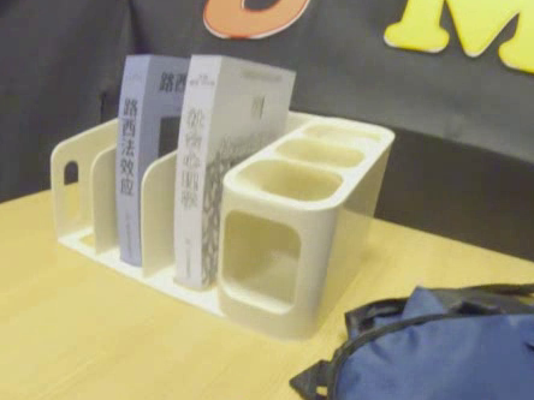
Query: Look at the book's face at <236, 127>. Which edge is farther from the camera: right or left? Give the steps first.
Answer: Normal (right, down, forward): [0.90, 0.25, -0.37]
Result: right
